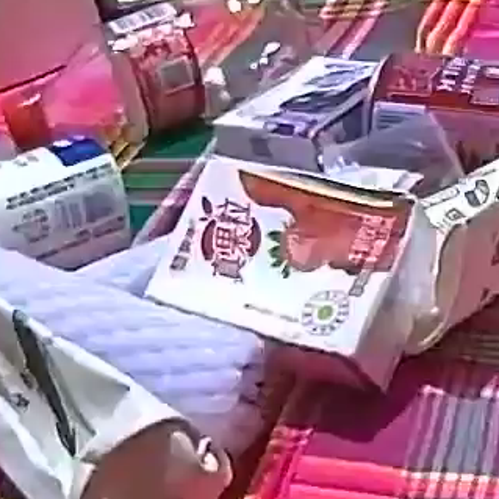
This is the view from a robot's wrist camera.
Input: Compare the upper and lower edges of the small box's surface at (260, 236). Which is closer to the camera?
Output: Lower
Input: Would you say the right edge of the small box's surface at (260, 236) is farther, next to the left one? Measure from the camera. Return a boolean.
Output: False
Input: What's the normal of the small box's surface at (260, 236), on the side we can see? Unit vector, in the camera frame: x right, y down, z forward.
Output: x=-0.31, y=-0.37, z=-0.88
